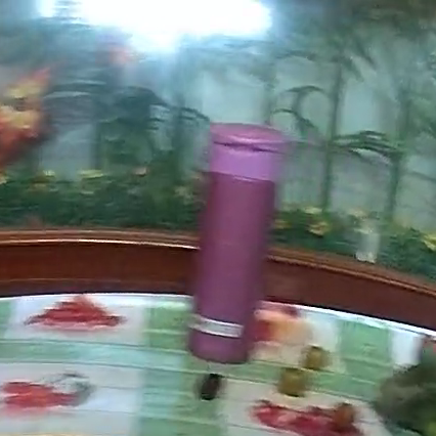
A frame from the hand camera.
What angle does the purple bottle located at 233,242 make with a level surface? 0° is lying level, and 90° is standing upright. 89°
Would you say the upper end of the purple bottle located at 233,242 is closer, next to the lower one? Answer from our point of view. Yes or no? yes
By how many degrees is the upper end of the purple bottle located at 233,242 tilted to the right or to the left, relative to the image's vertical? to the right by 7°
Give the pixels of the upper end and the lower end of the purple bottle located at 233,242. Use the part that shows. 246,123 and 217,362
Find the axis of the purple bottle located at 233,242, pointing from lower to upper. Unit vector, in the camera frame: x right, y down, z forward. (0.12, -0.99, -0.11)
